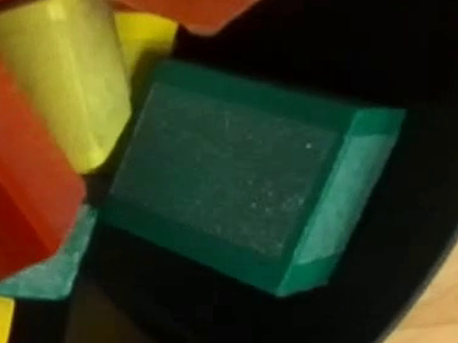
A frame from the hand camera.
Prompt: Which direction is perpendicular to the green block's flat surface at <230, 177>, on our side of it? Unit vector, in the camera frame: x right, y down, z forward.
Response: x=-0.33, y=0.04, z=-0.94

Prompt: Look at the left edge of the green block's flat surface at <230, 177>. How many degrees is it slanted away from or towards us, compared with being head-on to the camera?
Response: 19 deg away from us

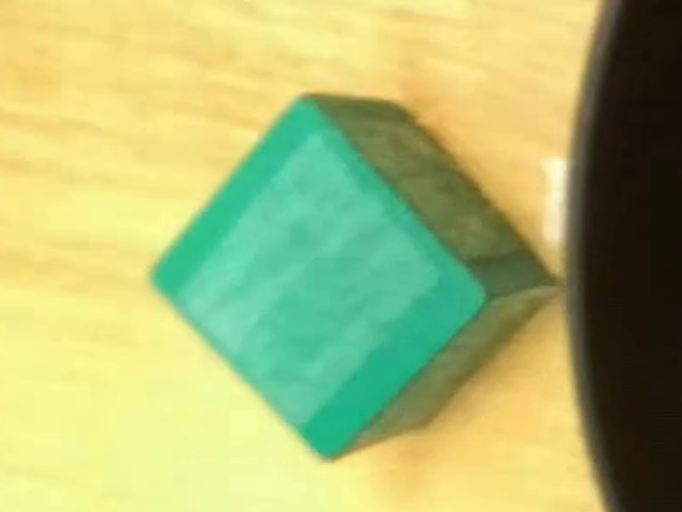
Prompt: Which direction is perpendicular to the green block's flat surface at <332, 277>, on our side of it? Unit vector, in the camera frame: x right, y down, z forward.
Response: x=-0.49, y=0.11, z=-0.87

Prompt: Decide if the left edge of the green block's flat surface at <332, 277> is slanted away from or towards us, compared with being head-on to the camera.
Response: away from us

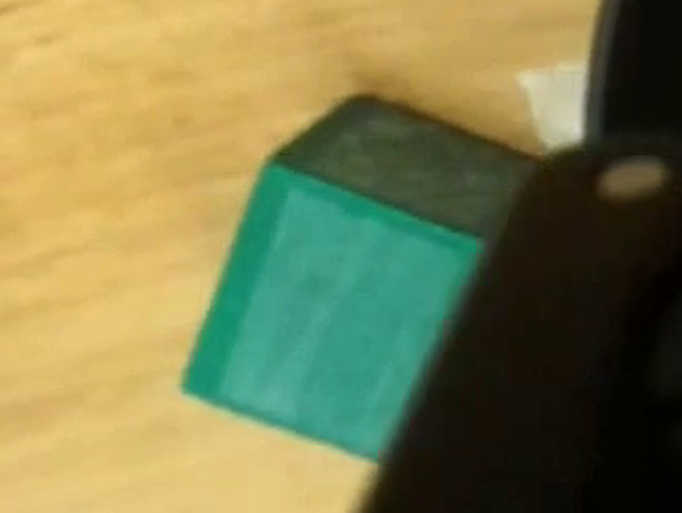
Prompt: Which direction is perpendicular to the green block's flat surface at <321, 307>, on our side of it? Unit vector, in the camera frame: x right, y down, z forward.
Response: x=-0.40, y=0.42, z=-0.81

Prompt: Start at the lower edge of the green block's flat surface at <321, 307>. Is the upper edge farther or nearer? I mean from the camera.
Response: nearer

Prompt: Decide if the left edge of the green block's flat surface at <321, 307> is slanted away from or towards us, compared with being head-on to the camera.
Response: away from us

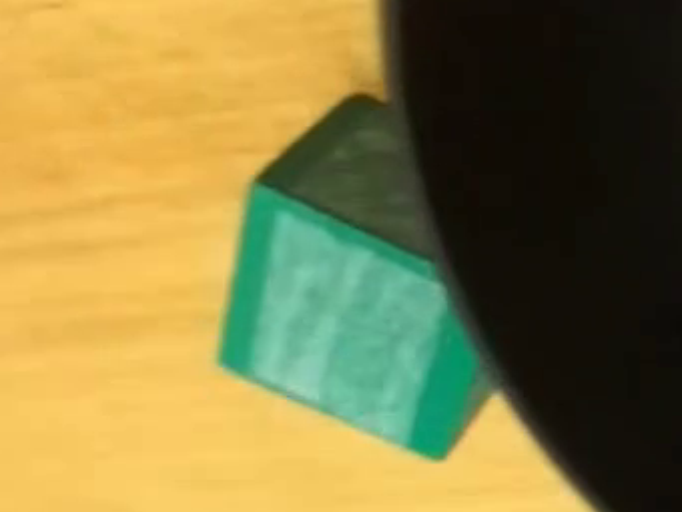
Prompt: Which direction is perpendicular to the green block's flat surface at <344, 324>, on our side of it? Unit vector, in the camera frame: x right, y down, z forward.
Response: x=-0.47, y=0.55, z=-0.69

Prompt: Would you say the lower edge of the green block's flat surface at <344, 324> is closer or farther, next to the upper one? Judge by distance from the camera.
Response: farther

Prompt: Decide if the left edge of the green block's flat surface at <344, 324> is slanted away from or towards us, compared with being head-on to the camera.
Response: away from us

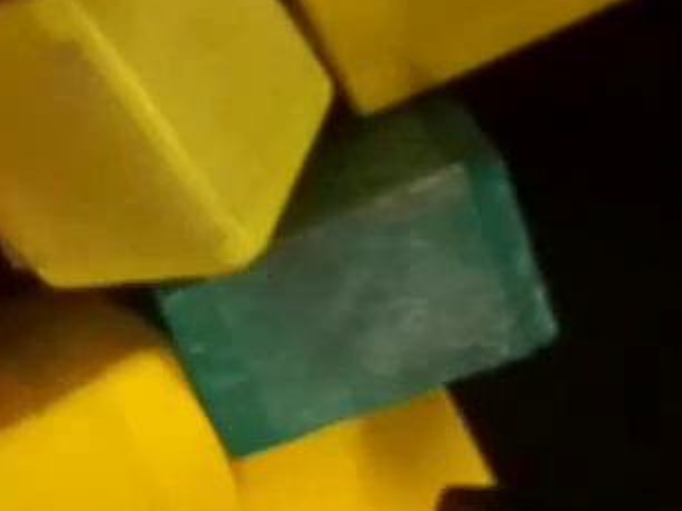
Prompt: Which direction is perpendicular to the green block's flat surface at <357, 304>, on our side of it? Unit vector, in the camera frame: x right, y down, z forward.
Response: x=0.27, y=0.36, z=-0.89

